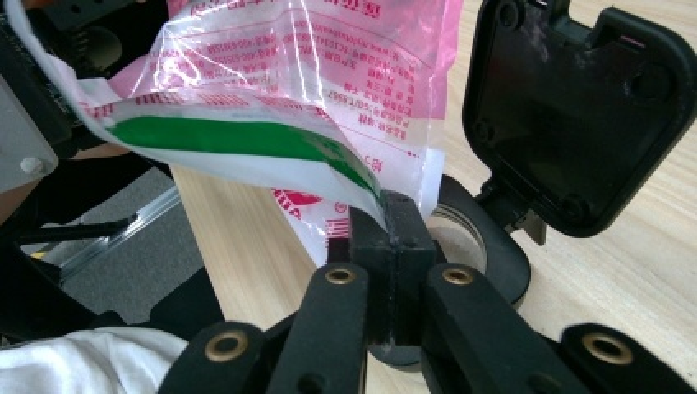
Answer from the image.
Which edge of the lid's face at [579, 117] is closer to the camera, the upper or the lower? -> upper
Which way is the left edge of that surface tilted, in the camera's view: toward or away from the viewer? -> away
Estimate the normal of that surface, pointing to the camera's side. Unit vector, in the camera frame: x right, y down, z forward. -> x=-0.91, y=0.39, z=-0.16
